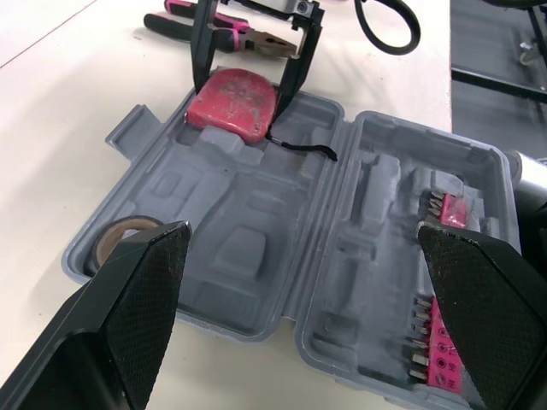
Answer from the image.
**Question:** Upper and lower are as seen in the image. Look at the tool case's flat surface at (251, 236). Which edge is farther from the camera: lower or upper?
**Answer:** Upper

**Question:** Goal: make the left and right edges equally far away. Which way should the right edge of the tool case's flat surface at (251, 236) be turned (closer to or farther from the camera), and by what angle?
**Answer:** Turn it closer to the camera by 2°

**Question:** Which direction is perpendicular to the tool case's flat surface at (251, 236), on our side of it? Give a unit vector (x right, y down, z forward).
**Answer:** [0.08, -0.53, -0.84]

